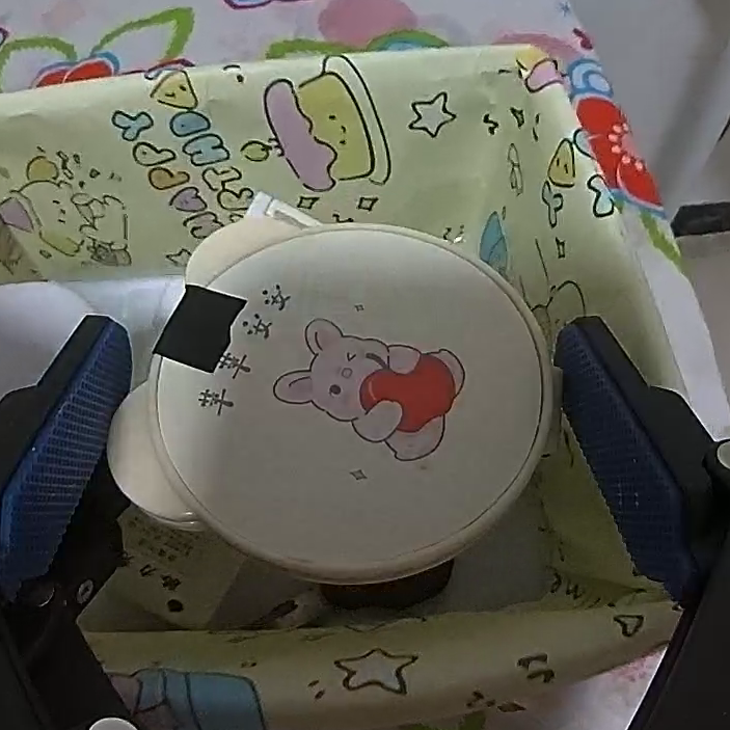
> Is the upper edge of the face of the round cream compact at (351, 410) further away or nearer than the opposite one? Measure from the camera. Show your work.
Normal (right, down, forward): (-0.02, -0.35, -0.94)
Result: Further away
